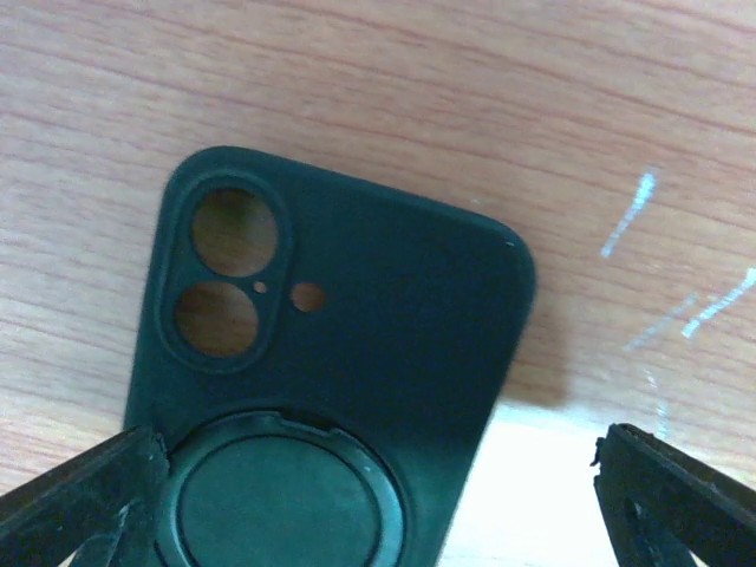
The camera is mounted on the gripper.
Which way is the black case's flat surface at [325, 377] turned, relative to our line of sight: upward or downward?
Downward
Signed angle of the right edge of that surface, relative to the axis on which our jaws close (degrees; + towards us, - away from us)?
-1
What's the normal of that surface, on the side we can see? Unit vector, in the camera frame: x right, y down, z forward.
[0.02, 0.23, -0.97]
